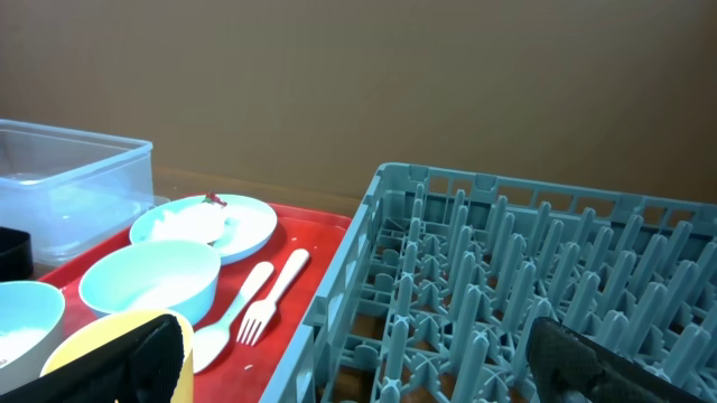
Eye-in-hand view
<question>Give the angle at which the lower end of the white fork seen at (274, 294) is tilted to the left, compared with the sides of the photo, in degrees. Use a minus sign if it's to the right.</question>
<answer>34</answer>
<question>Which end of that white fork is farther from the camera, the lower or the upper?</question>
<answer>the upper end</answer>
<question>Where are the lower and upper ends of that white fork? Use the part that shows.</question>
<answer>(241, 343) and (304, 249)</answer>
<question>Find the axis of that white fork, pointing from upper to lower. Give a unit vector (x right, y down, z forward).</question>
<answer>[-0.20, 0.37, -0.91]</answer>
